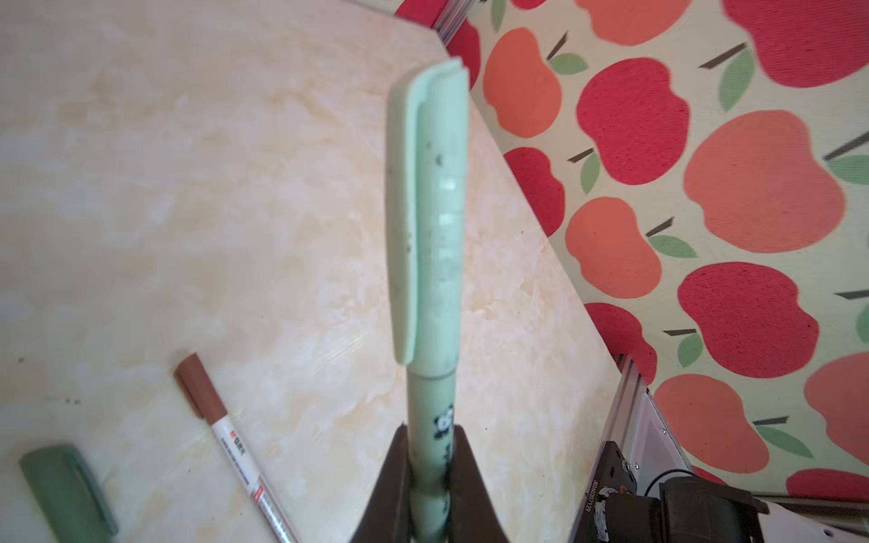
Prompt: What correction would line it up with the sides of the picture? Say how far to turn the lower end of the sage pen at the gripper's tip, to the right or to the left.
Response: turn it to the left by 1 deg

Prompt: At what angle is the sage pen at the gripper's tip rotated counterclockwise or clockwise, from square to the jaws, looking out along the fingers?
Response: counterclockwise by 1 deg

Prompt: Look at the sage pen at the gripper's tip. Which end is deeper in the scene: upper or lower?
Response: the lower end

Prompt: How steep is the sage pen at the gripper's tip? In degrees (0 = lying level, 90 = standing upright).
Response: 35 deg

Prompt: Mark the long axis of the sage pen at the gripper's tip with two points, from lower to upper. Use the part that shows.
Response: (431,542) and (423,59)

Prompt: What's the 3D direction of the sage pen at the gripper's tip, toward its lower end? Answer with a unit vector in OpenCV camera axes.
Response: x=0.01, y=0.94, z=0.34

